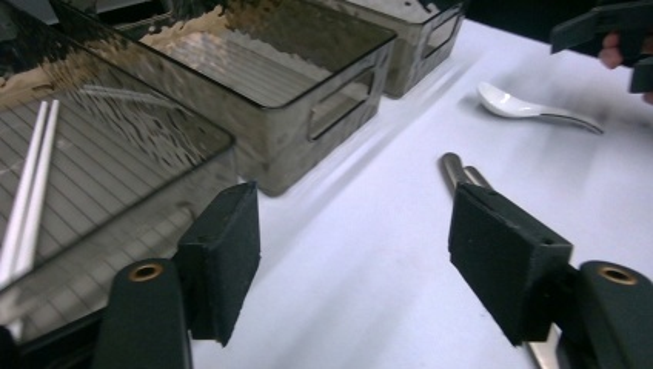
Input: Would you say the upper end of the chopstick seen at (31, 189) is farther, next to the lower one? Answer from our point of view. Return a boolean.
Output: True
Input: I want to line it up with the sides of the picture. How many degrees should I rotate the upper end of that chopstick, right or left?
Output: Turn it left by 12°.
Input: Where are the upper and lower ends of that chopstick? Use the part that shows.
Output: (50, 99) and (10, 286)
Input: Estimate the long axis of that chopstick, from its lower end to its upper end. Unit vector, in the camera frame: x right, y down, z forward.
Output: [-0.39, -0.69, 0.61]
